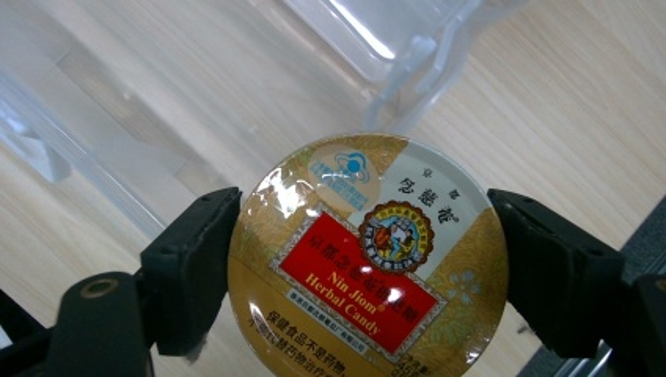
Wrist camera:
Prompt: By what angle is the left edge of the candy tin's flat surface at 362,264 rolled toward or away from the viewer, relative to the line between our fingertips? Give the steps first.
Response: Normal (right, down, forward): (-0.02, 0.06, -1.00)
Line between the fingertips: (1.00, 0.01, 0.01)
Result: Away by 1 degree

